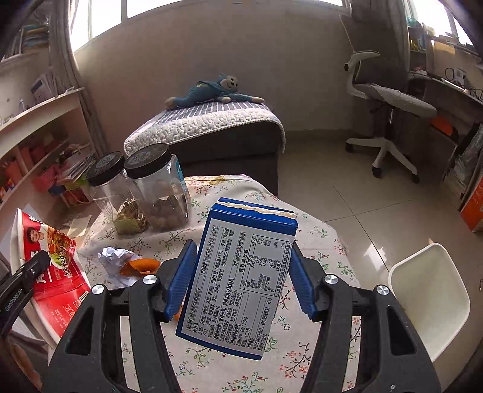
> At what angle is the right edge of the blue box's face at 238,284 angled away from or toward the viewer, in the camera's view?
toward the viewer by 6°
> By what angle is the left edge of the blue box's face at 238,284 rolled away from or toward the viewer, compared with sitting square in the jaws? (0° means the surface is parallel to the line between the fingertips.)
away from the viewer by 6°
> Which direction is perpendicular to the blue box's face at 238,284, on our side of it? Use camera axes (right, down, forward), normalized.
(-0.09, -0.45, -0.89)
